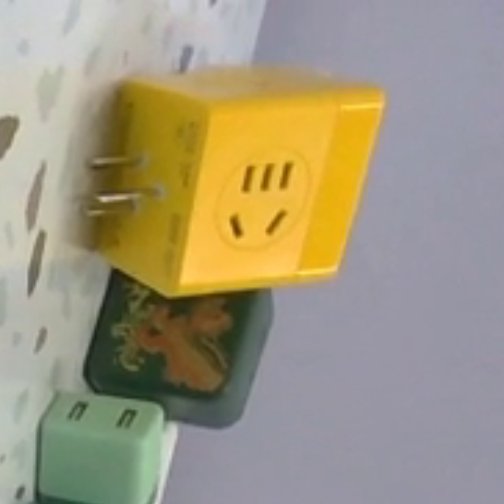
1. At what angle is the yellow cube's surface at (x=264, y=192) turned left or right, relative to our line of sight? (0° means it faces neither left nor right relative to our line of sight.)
right by 31 deg
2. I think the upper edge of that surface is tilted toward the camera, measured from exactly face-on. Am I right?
yes
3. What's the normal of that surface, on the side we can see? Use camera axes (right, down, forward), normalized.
[0.50, 0.24, -0.83]
